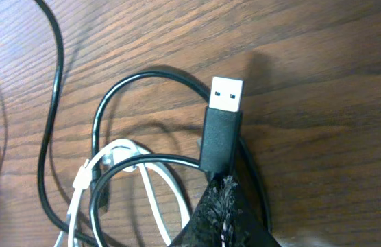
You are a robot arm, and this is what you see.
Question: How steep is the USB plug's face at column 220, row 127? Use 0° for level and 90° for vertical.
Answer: 16 degrees

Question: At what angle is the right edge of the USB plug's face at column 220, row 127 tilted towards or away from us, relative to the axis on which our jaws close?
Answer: 12 degrees towards

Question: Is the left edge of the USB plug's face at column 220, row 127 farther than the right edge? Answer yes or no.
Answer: Yes

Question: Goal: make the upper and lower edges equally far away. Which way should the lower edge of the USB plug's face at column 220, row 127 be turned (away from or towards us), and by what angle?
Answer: Turn it 7 degrees towards us

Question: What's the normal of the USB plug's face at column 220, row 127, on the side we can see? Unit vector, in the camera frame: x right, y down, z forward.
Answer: [-0.33, 0.11, -0.94]

